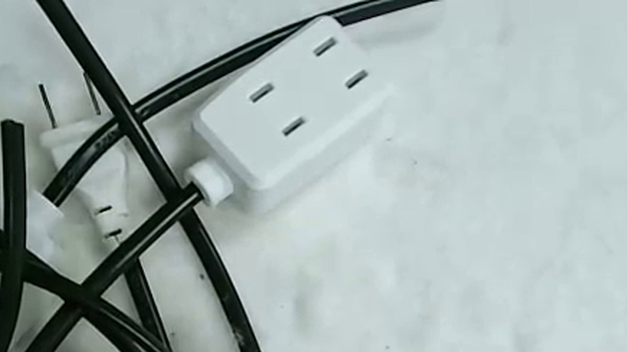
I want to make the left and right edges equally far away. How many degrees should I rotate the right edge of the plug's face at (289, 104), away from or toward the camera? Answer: turn it toward the camera by 4°
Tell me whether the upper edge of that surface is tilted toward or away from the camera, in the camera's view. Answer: away
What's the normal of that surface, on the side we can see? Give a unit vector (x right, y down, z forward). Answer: (0.10, -0.40, -0.91)
